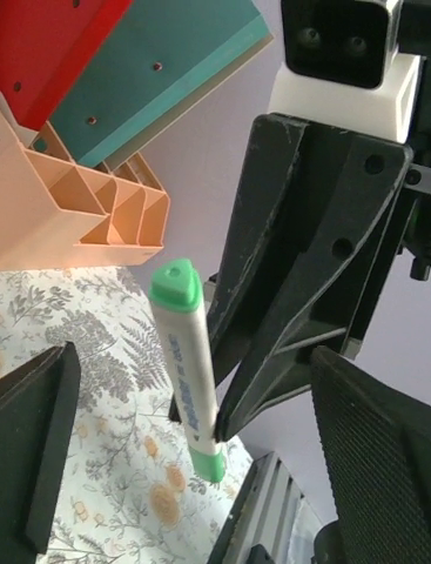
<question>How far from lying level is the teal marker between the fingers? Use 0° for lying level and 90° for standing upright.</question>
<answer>31 degrees</answer>
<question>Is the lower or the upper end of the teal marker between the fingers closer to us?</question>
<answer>upper</answer>
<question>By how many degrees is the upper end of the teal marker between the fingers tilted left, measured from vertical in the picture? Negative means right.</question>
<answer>9</answer>
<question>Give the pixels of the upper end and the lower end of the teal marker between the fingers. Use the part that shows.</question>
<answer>(x=173, y=261) and (x=209, y=484)</answer>
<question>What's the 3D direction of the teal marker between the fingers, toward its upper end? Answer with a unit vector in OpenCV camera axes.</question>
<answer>[-0.05, -0.66, -0.75]</answer>
